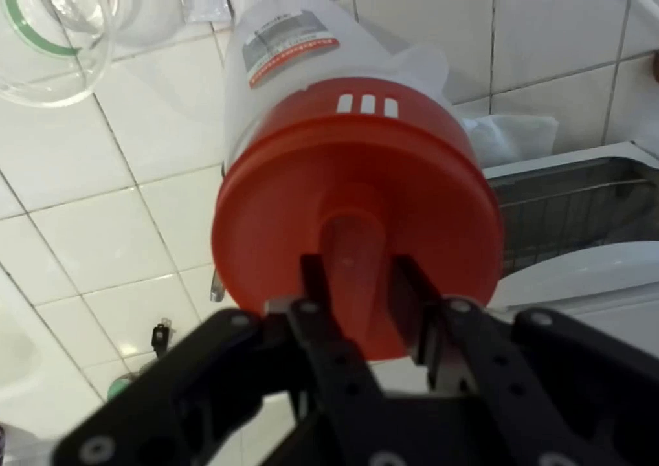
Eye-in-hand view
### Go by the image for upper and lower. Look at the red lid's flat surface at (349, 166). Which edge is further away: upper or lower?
Lower.

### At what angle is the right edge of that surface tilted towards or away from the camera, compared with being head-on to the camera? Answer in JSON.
{"direction": "away", "degrees": 3}

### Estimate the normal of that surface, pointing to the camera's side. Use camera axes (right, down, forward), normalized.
x=0.00, y=0.54, z=-0.84

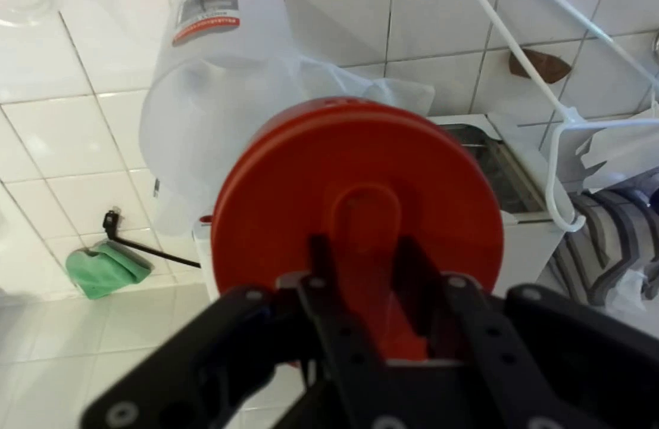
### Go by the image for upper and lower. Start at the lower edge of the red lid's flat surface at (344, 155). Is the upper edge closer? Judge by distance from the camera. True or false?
True.

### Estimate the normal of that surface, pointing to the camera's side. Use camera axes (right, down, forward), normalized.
x=0.13, y=0.40, z=-0.91

